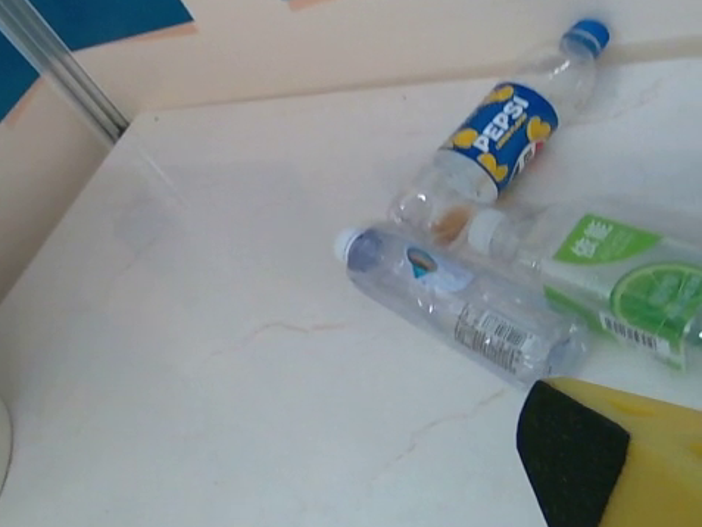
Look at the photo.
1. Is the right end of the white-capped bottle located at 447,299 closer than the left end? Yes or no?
yes
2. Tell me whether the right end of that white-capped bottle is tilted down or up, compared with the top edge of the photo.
down
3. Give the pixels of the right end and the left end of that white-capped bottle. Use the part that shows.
575,370 and 338,238
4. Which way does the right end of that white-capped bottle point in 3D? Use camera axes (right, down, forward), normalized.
x=0.62, y=0.37, z=-0.70
